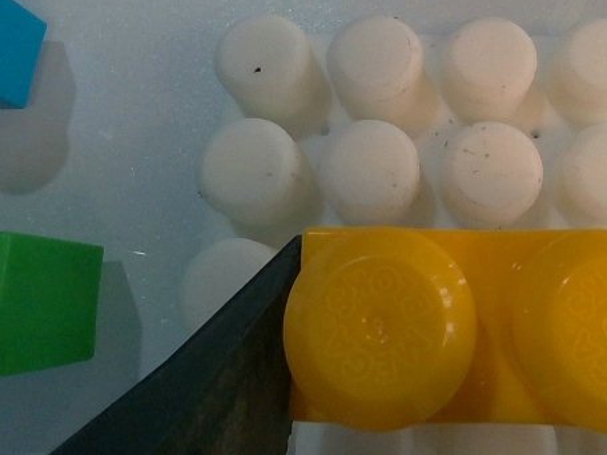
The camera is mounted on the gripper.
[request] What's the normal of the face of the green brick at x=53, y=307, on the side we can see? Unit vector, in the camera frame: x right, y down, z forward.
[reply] [0.98, -0.05, -0.18]
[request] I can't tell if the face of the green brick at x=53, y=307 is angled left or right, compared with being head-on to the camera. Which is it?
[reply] right
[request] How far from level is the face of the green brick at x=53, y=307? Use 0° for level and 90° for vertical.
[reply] 87°
